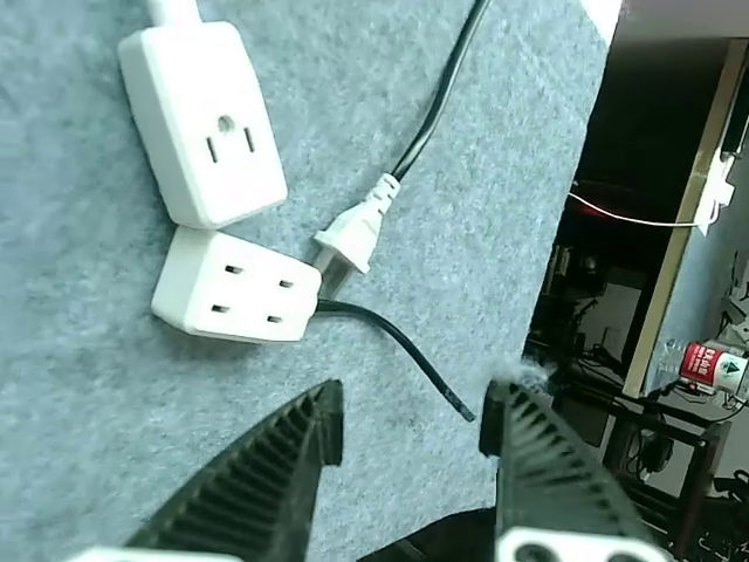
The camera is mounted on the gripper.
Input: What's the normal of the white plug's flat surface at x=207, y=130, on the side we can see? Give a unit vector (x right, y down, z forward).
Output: x=0.73, y=0.21, z=-0.65
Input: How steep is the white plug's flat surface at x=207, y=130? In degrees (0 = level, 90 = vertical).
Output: 5 degrees
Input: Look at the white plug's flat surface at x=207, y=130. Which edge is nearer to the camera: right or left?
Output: left
